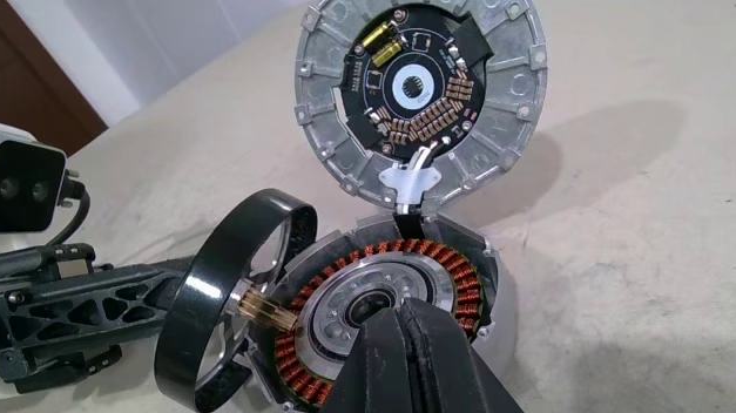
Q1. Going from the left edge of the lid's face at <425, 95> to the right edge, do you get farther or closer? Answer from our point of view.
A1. Closer.

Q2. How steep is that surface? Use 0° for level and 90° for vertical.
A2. 66 deg.

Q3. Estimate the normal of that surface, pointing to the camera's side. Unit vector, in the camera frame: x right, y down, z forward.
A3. [-0.32, 0.27, -0.91]

